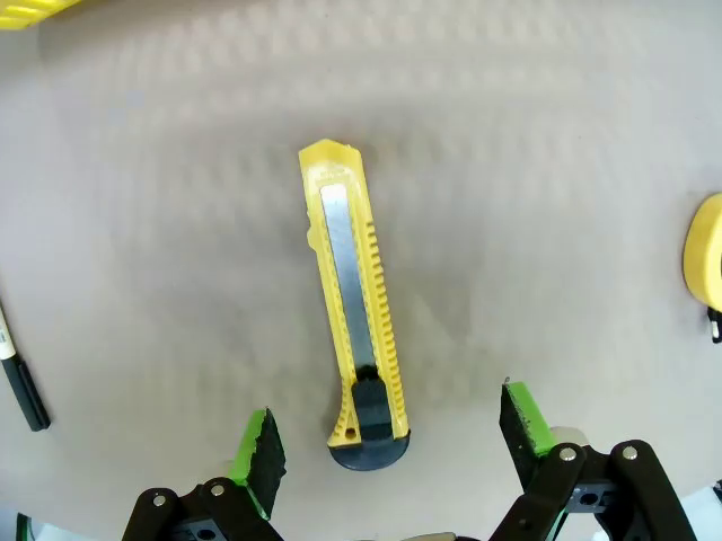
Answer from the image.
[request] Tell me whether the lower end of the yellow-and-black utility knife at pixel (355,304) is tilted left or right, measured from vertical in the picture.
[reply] right
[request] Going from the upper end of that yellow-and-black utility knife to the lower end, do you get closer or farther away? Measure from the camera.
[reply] farther away
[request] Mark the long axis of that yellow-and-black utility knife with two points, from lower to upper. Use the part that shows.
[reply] (382,468) and (329,139)
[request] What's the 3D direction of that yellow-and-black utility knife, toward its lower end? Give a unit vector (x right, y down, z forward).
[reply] x=0.15, y=0.96, z=0.23
